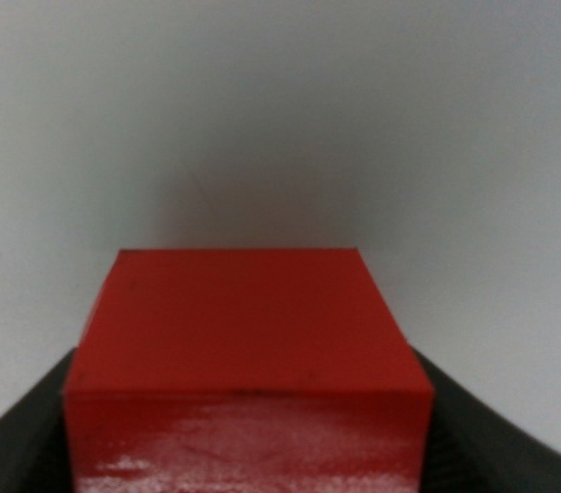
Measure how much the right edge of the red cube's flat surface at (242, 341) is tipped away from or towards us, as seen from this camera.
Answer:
Away by 6 deg
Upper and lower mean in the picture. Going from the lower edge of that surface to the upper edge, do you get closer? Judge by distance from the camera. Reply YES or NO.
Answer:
NO
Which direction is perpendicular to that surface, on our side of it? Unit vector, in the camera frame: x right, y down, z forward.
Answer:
[0.08, -0.91, -0.40]
